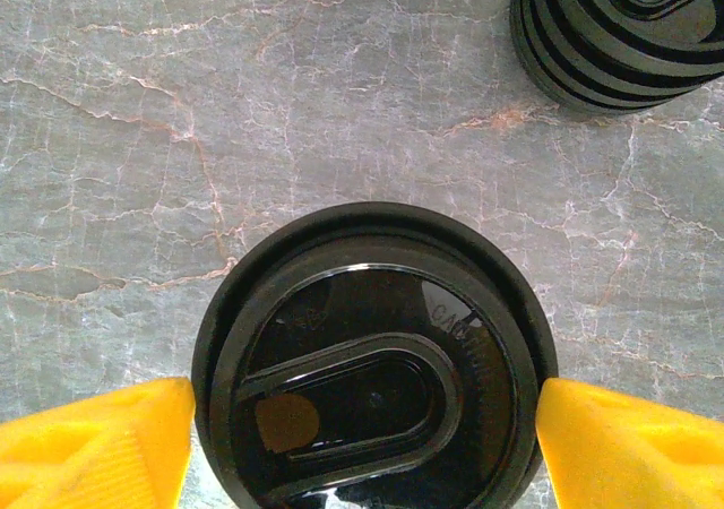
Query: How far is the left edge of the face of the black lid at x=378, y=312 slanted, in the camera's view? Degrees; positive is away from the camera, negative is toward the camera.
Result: 0
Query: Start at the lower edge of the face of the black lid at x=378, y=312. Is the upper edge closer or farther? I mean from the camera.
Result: closer
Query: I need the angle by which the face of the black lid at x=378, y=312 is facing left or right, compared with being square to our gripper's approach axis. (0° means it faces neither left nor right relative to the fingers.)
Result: left by 2 degrees
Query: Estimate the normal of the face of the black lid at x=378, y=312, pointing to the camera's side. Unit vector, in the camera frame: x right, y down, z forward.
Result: x=-0.04, y=0.08, z=-1.00
